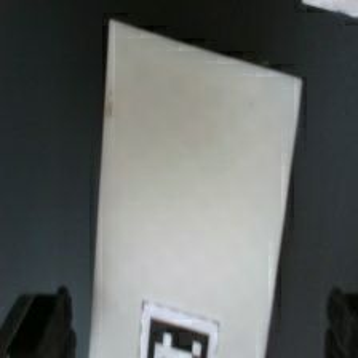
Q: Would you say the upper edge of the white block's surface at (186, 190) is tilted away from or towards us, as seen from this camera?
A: towards
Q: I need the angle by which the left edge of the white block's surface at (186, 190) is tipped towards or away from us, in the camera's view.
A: 0 deg
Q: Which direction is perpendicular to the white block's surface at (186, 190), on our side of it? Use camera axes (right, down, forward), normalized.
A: x=-0.03, y=0.17, z=-0.99
